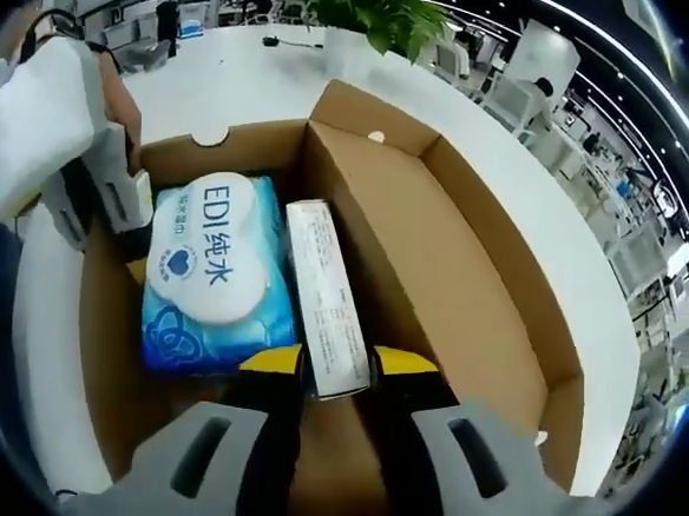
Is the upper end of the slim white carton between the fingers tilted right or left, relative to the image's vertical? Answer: left
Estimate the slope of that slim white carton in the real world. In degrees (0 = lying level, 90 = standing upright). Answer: 4 deg
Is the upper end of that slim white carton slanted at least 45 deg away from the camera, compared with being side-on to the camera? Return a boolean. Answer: false
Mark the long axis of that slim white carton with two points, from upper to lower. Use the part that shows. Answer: (x=304, y=199) and (x=347, y=395)
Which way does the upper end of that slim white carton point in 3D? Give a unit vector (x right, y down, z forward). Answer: [-0.23, -0.82, 0.52]
